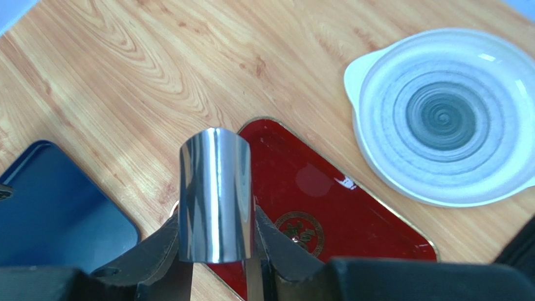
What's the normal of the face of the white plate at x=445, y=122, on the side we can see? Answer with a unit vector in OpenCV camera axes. [0.03, -0.22, -0.97]
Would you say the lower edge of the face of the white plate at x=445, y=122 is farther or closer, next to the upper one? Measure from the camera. closer
